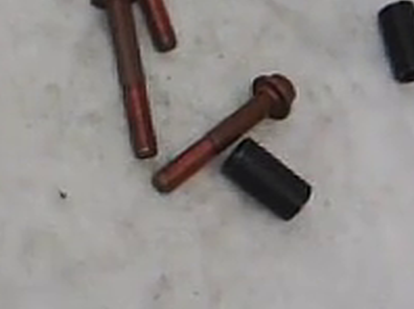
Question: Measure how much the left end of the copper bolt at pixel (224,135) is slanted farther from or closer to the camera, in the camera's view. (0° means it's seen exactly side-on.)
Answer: closer by 33 degrees

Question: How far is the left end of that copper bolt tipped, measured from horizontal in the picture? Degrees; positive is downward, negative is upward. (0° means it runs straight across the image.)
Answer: 38

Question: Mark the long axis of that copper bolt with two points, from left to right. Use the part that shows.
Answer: (157,188) and (291,82)

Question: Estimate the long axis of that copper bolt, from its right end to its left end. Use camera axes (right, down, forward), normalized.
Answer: x=-0.67, y=0.53, z=-0.52

